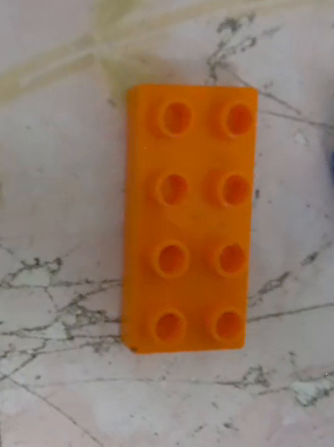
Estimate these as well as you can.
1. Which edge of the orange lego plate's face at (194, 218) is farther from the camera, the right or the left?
Right
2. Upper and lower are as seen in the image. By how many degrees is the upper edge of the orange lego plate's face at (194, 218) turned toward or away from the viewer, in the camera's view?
Toward by 5 degrees
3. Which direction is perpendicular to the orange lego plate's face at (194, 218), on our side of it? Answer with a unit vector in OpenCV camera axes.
x=0.38, y=0.09, z=-0.92
